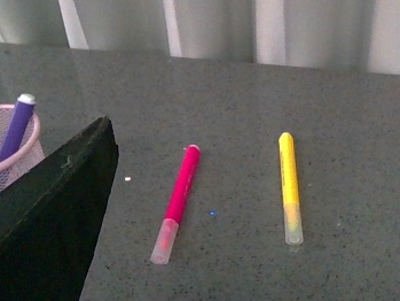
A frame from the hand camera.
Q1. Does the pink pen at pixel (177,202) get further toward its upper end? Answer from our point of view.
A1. yes

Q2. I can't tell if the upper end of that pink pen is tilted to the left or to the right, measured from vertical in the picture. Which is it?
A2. right

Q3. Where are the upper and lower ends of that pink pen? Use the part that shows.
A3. (195,145) and (157,264)

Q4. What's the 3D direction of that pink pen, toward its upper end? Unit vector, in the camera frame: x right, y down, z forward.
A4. [0.21, -0.70, 0.69]

